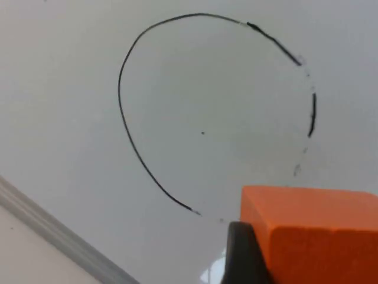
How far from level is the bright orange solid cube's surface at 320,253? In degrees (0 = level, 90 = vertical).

5 degrees

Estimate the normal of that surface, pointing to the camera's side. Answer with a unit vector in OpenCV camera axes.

[-0.01, 0.03, -1.00]

